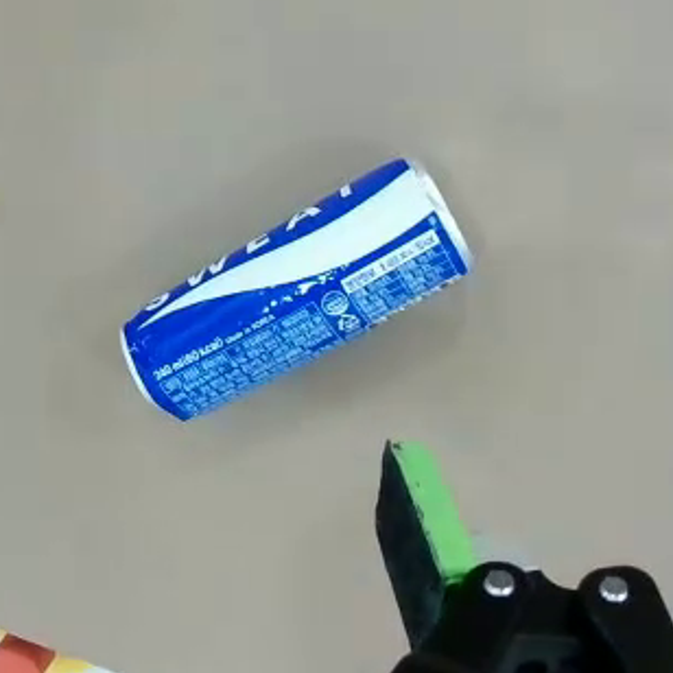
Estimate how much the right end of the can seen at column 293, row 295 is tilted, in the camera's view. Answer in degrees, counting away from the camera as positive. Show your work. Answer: Ends: right column 450, row 211; left column 134, row 375
Axis, left to right (right, down, forward): [0.88, -0.44, -0.16]
Result: -11
